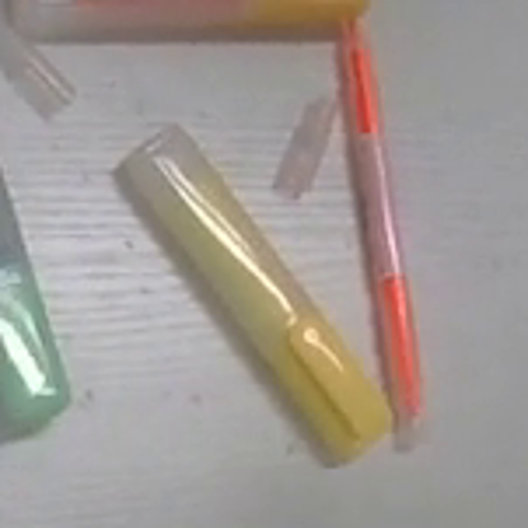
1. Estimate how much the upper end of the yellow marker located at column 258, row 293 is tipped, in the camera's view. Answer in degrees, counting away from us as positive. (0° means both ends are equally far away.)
1
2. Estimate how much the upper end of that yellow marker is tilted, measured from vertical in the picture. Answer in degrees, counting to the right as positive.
-37
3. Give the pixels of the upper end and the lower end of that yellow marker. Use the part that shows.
column 145, row 142 and column 371, row 444
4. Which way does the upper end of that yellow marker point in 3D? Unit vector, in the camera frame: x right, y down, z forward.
(-0.60, -0.80, 0.04)
